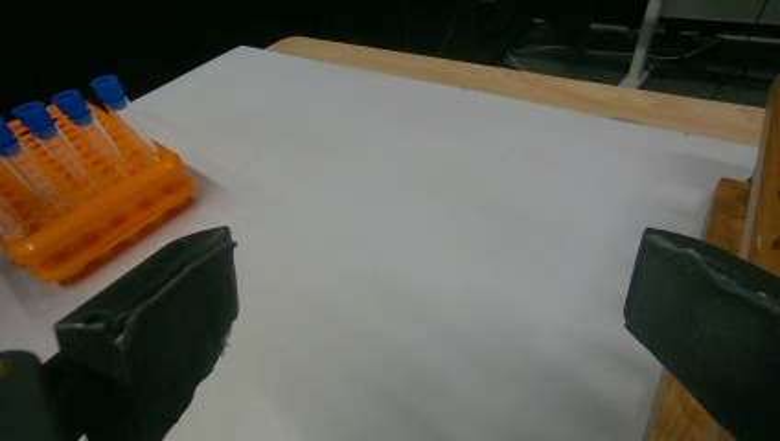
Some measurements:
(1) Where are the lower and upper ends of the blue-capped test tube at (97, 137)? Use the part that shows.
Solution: (127, 178) and (62, 91)
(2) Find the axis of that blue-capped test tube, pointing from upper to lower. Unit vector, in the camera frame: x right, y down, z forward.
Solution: [-0.03, 0.59, 0.80]
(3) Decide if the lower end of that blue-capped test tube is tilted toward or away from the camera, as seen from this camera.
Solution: Away.
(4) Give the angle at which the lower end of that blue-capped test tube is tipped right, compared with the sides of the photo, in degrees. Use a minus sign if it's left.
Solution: 37
